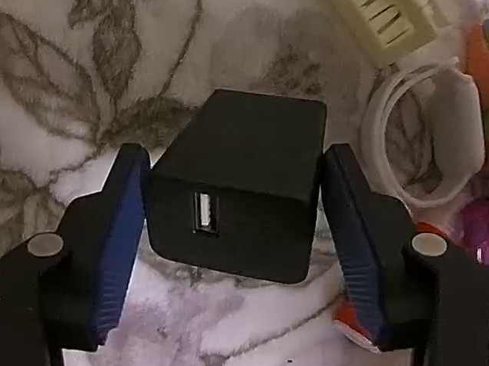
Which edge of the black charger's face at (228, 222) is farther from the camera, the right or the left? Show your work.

Normal (right, down, forward): [-0.24, 0.61, -0.76]
Result: the left edge

